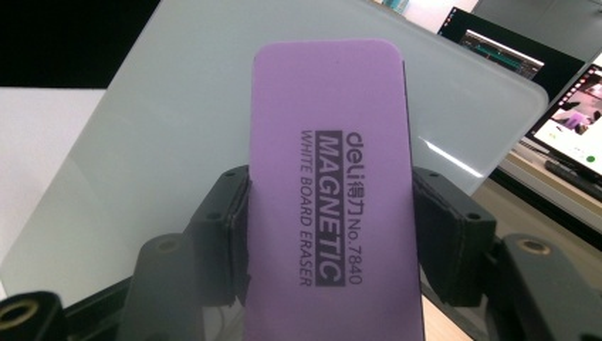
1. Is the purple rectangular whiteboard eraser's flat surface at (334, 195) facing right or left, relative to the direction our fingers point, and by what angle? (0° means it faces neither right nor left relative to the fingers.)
left by 6°
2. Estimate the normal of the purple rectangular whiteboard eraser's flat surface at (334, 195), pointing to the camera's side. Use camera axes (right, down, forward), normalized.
(-0.09, -0.15, -0.98)
